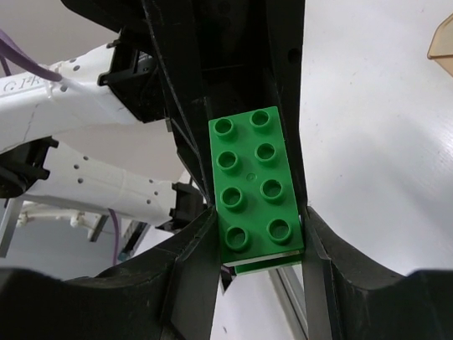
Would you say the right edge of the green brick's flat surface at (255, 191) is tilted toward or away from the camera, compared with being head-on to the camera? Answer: Toward
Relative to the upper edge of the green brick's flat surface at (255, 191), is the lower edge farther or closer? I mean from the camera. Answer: Closer
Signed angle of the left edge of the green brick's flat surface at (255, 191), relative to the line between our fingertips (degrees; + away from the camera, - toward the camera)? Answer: 5
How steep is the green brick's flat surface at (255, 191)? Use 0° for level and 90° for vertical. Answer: 44 degrees
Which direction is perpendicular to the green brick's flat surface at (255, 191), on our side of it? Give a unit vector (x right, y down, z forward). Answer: [-0.22, -0.44, -0.87]
